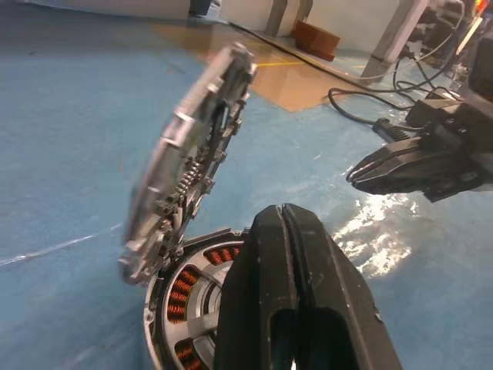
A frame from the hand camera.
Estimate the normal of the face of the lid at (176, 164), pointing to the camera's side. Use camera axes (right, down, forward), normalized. (0.91, 0.41, -0.09)
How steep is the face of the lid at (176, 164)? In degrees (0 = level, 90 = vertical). 89°
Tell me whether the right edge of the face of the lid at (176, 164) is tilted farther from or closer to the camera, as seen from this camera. Farther
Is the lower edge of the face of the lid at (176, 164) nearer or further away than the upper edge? Further away
